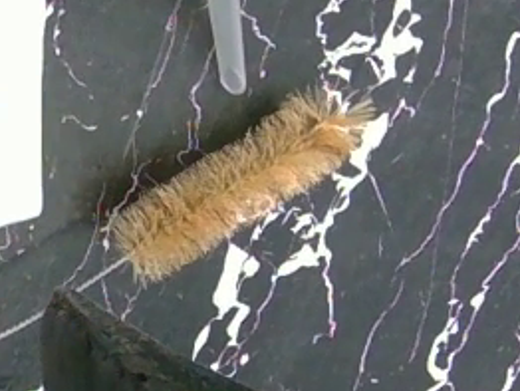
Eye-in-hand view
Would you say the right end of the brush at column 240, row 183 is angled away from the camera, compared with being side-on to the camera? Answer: yes
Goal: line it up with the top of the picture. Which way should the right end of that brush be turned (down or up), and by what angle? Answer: turn it down by 33 degrees
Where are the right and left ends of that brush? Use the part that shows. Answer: column 368, row 101 and column 125, row 258
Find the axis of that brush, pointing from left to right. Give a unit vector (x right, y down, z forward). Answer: [0.71, -0.51, 0.48]
